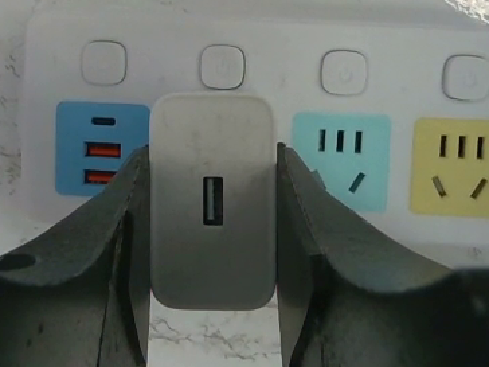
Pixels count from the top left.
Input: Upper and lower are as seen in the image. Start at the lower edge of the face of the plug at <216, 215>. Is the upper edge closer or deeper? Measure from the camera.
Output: Closer
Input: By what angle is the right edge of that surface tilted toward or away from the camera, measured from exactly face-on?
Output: 0 degrees
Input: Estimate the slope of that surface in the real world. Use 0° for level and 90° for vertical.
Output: 9 degrees
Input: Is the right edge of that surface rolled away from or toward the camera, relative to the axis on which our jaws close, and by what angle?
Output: 2 degrees away
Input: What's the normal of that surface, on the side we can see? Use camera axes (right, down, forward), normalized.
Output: x=0.06, y=0.10, z=-0.99
